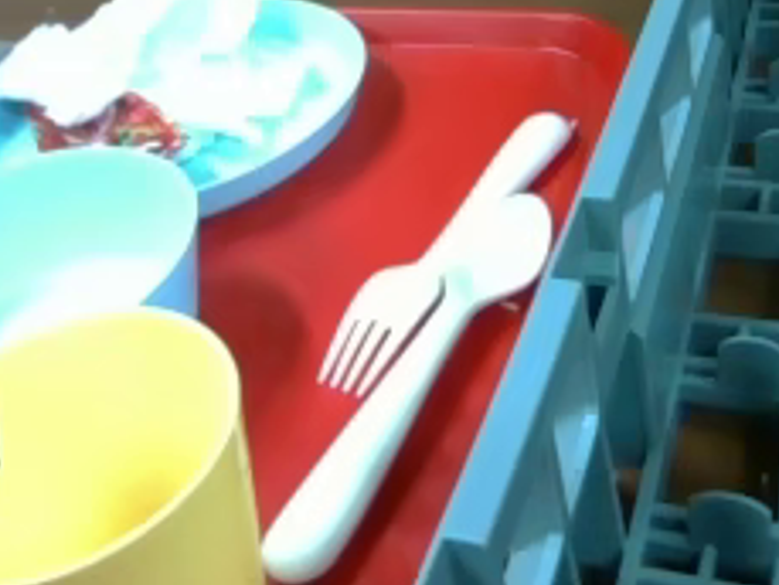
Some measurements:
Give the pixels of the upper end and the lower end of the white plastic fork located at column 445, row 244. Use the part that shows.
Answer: column 559, row 111 and column 324, row 385
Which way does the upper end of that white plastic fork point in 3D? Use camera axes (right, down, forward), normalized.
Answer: [0.54, -0.60, 0.59]
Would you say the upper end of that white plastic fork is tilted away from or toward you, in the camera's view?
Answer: Away
